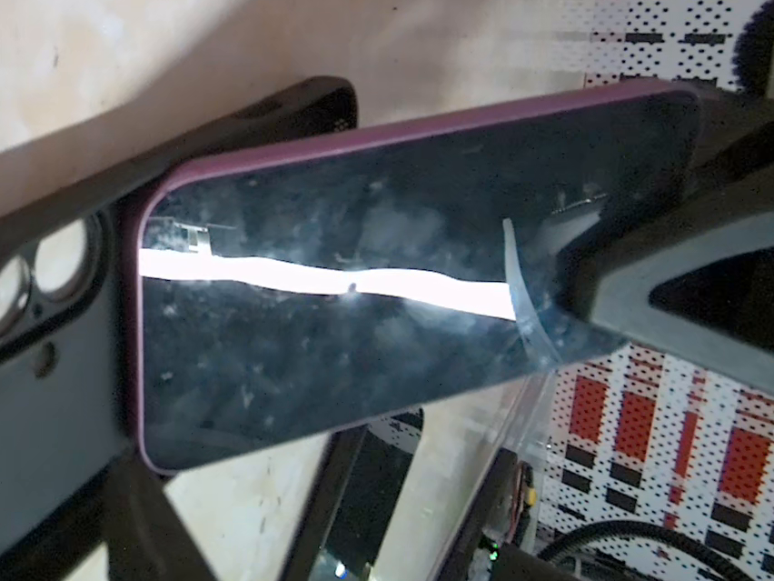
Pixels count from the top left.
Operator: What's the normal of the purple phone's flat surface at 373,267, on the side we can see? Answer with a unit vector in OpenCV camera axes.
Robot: x=0.65, y=0.43, z=-0.63
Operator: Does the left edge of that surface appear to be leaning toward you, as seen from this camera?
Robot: yep
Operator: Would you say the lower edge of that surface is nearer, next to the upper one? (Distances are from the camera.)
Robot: nope
